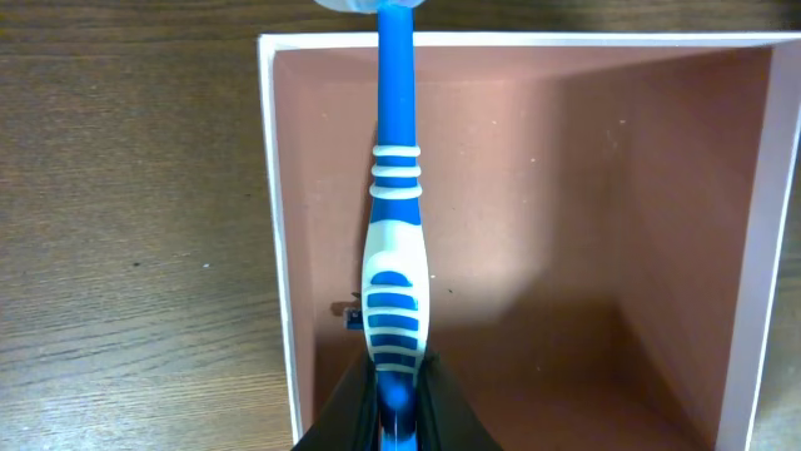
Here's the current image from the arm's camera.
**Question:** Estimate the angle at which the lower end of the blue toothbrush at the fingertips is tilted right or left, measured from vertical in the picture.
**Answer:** 0 deg.

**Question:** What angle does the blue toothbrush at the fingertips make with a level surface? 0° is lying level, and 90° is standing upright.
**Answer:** 8 deg.

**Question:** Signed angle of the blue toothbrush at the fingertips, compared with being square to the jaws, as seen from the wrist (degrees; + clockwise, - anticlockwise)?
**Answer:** 0

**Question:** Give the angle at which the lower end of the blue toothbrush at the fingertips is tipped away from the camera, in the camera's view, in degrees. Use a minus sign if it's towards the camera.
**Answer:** 4

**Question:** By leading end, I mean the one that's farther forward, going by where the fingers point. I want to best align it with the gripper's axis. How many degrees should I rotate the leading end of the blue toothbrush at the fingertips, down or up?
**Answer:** Turn it down by 66 deg.

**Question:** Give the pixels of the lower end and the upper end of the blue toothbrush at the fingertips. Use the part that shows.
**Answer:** <395, 450> and <398, 6>

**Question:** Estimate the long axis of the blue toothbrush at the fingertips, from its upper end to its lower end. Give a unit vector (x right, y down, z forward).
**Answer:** x=-0.01, y=1.00, z=0.04

